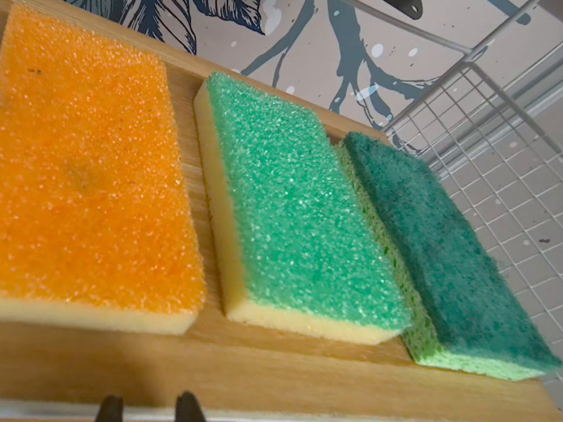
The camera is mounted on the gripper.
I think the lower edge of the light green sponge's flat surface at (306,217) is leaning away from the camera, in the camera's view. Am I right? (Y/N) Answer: N
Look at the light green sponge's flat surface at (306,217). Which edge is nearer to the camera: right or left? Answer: The left edge
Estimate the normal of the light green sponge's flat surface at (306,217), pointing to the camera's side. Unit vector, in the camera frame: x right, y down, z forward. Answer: x=0.61, y=-0.58, z=-0.55
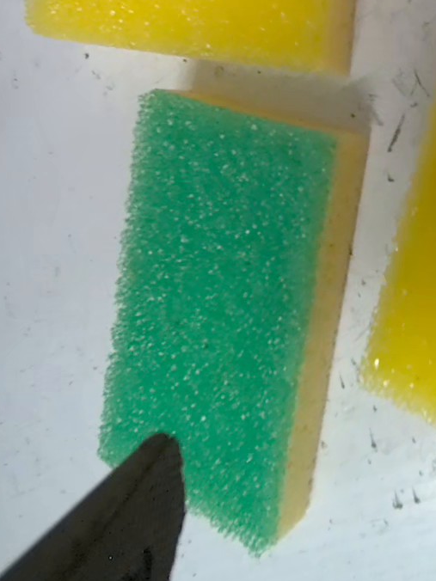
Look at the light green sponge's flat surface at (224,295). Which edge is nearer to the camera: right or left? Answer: The right edge
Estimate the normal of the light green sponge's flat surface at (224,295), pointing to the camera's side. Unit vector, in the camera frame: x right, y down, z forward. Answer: x=-0.65, y=0.23, z=-0.72
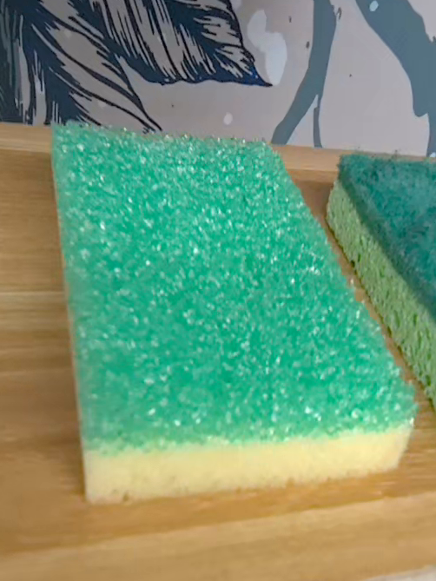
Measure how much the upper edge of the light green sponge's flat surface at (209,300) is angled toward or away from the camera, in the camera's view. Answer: 54° away from the camera
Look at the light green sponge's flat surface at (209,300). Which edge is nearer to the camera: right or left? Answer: The left edge
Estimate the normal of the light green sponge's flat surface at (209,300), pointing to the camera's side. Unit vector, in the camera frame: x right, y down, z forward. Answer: x=0.14, y=-0.81, z=-0.57
